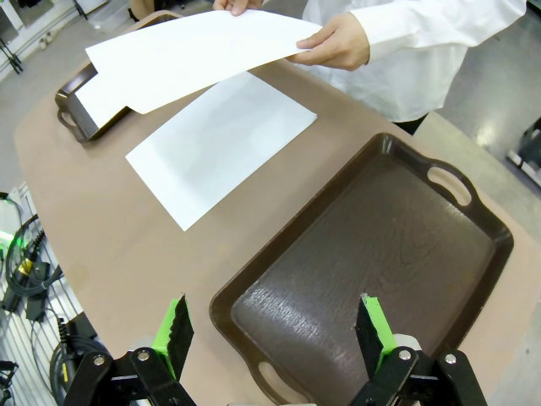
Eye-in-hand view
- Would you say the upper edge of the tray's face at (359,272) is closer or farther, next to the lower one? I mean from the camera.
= Farther.
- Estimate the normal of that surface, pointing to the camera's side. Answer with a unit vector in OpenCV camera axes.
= (-0.10, -0.42, -0.90)
